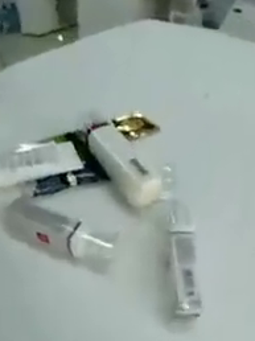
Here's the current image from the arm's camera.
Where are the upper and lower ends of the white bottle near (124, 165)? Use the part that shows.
(94, 128) and (154, 202)
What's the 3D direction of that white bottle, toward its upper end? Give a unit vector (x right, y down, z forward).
[-0.51, -0.63, 0.58]
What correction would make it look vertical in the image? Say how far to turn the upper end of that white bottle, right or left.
turn it 39 deg right
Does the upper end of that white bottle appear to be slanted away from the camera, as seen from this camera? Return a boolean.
true
